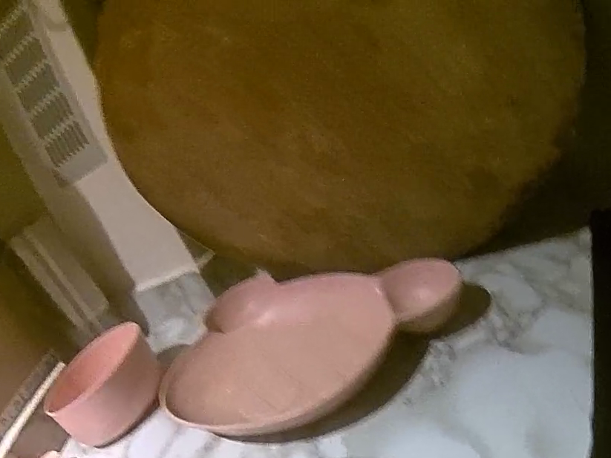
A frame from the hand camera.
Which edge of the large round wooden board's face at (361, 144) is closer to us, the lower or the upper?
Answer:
Upper.
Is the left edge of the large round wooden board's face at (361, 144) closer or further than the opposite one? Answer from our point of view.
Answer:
Further.
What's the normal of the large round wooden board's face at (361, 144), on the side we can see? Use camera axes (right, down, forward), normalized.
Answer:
(-0.35, 0.50, -0.79)
